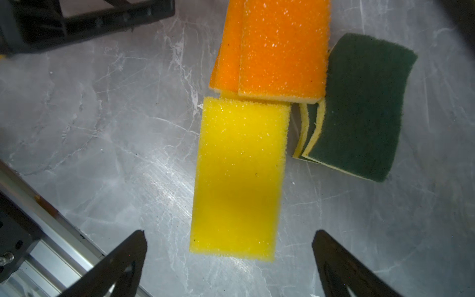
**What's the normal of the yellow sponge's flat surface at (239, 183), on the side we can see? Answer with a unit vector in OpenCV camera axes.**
x=0.03, y=0.01, z=-1.00

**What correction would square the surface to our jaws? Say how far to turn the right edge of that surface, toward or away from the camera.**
Turn it 1 degree away from the camera

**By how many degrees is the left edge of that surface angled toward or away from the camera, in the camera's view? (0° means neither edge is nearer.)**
3 degrees toward the camera

